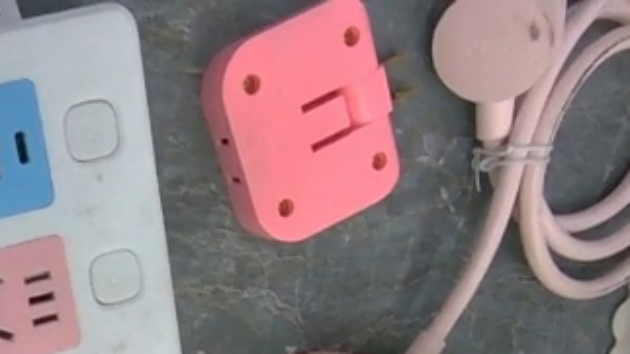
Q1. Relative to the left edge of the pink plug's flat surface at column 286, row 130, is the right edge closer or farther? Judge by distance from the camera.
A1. farther

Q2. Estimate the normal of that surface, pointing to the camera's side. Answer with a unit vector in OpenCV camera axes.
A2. (0.55, 0.05, -0.83)

